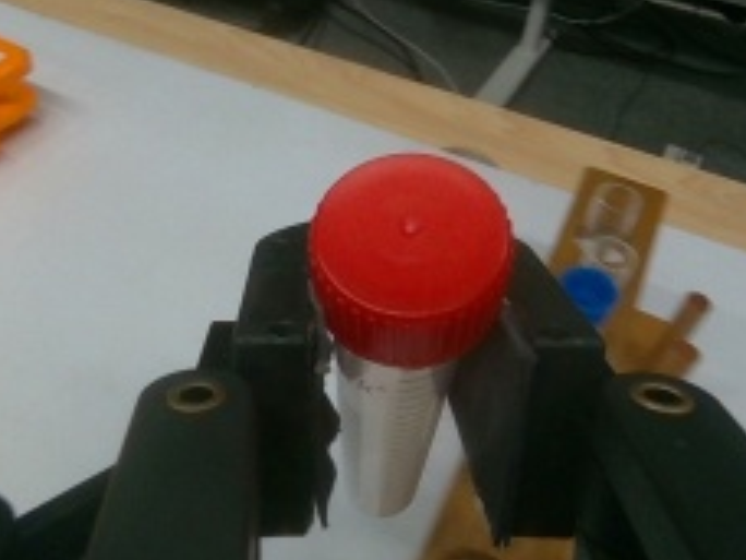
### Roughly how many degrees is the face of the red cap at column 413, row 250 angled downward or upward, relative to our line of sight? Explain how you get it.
Normal (right, down, forward): (0.01, -0.45, -0.89)
Result: up by 29°

